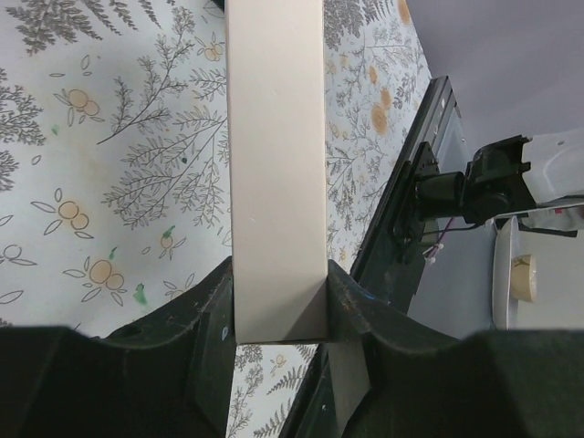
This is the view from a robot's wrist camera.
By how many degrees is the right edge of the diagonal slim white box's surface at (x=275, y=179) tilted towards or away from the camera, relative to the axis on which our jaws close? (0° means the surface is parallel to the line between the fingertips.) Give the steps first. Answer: Normal (right, down, forward): x=0.10, y=0.03, z=-0.99
Line between the fingertips: x=1.00, y=0.00, z=0.02
Result: 5° away.
